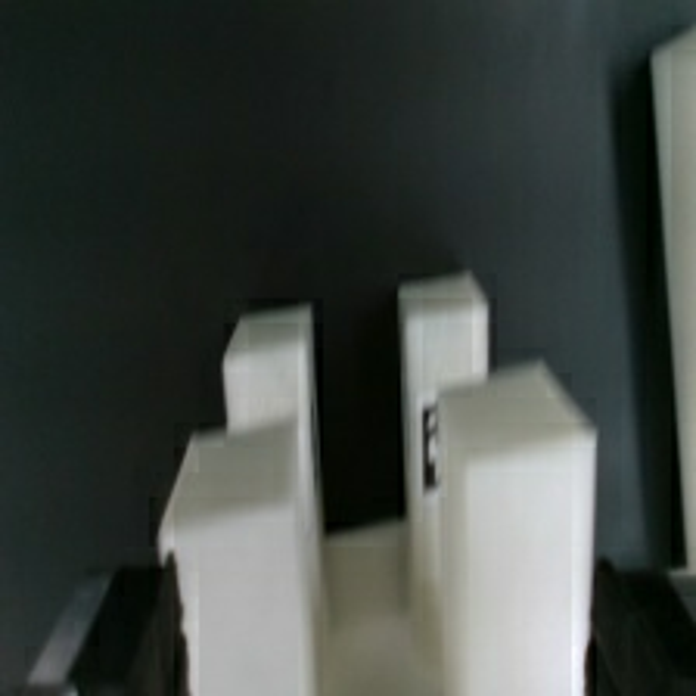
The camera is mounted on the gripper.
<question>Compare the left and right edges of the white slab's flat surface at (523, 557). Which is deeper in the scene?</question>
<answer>Right</answer>
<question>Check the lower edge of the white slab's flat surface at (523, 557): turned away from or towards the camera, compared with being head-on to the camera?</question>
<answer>Away</answer>
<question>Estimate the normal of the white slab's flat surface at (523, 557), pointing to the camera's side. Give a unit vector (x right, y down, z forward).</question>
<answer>[0.09, 0.31, -0.95]</answer>
